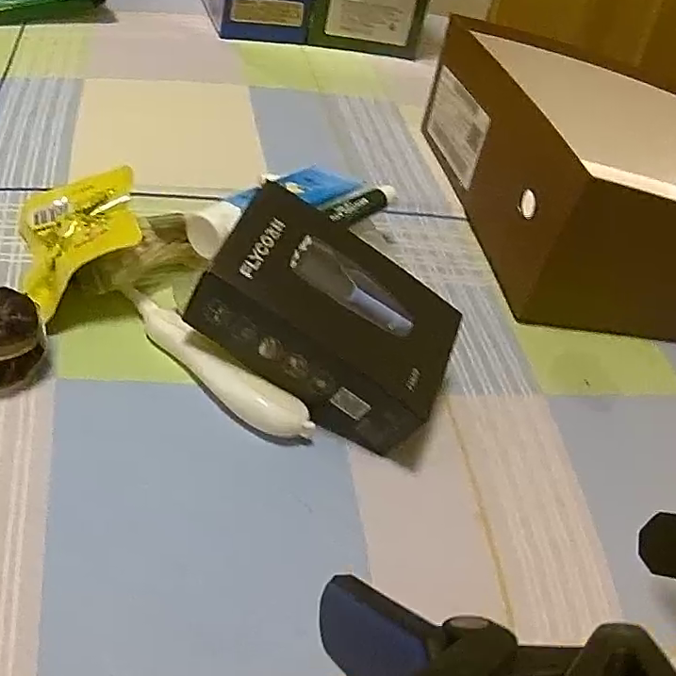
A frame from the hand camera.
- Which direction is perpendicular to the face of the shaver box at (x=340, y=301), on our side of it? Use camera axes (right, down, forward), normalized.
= (0.46, -0.48, -0.75)
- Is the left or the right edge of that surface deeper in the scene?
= Right.
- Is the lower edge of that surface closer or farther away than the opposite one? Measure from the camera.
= Closer.
